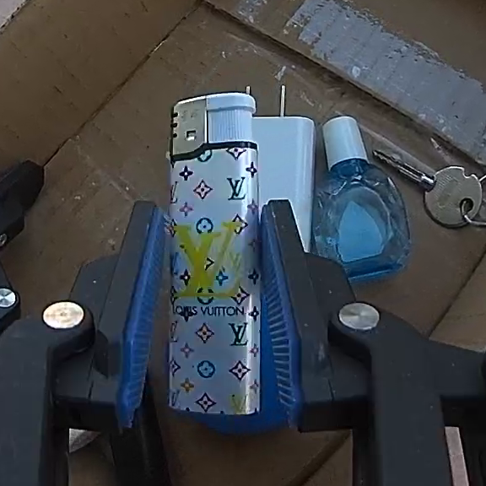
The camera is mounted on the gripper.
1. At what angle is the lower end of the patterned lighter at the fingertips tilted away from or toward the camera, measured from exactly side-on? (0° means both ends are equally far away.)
4° away from the camera
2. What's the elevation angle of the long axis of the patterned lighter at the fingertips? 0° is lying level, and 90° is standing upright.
13°
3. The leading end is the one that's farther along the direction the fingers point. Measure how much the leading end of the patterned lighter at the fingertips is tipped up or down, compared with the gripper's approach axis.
59° up
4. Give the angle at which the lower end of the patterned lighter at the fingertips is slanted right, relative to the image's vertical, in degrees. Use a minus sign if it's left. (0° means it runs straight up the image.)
-1
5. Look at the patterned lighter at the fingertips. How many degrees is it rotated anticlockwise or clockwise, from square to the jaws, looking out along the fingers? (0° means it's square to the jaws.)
1° clockwise
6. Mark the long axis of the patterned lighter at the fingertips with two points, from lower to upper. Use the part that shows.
(212,424) and (217,93)
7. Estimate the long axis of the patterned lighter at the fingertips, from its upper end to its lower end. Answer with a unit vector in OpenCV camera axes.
(-0.01, 1.00, 0.03)
